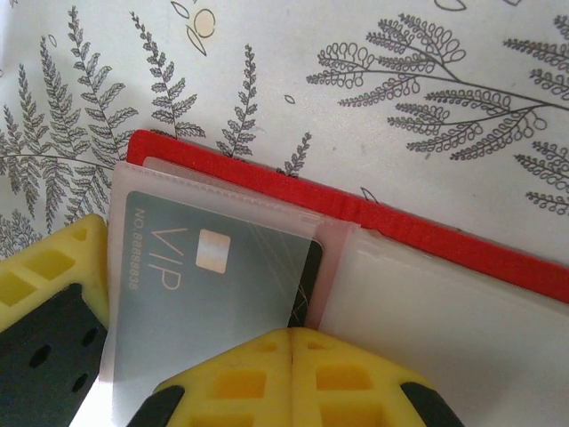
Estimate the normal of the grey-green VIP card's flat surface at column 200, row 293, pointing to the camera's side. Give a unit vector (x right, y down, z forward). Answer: x=-0.26, y=0.21, z=-0.94
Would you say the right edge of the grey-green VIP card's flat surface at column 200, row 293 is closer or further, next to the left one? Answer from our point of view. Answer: Closer
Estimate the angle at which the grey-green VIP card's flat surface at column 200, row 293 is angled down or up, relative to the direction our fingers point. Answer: Up by 13 degrees
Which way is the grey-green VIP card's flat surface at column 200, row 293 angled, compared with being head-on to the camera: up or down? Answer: Down
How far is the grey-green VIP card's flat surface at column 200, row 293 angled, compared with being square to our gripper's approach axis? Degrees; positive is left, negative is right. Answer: 15
